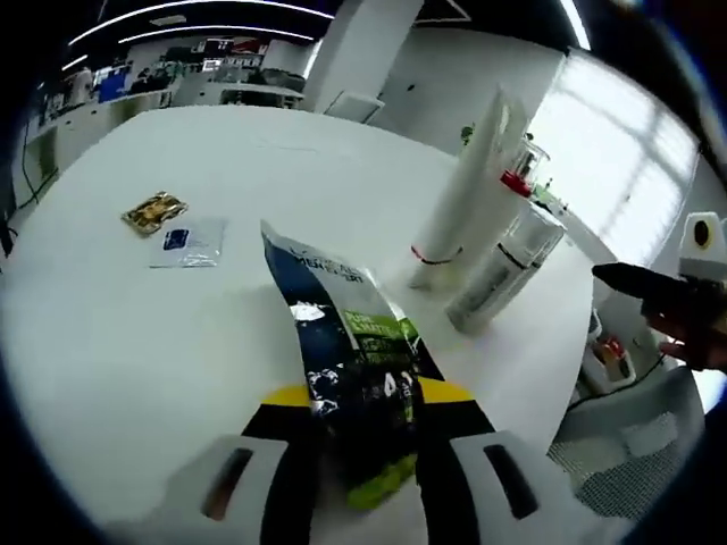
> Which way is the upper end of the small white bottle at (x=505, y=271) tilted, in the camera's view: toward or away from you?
Toward
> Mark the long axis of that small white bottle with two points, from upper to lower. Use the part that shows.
(x=551, y=214) and (x=453, y=325)
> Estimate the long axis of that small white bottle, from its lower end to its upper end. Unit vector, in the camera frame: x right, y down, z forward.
[0.40, -0.70, -0.60]
